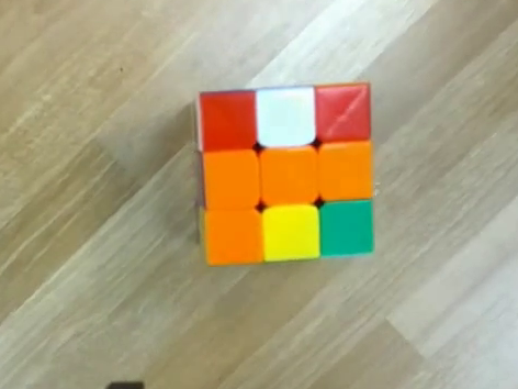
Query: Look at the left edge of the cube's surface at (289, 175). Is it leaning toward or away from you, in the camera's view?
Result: Toward.
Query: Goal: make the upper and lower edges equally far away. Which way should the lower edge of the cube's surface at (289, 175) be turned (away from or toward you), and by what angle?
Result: Turn it toward me by 6 deg.
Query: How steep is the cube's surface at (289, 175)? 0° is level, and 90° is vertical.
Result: 3 deg.
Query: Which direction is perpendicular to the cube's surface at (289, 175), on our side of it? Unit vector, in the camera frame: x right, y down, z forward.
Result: (0.13, 0.13, -0.98)
